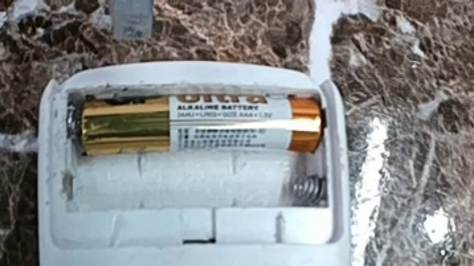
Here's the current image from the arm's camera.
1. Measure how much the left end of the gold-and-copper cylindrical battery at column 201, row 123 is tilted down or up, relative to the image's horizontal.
1 degree down
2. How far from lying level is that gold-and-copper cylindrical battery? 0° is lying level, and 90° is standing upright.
0 degrees
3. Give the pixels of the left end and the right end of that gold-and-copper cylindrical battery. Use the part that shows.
column 78, row 131 and column 323, row 125
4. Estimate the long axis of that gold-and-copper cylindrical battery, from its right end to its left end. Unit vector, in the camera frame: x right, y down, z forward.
x=-0.99, y=0.01, z=-0.12
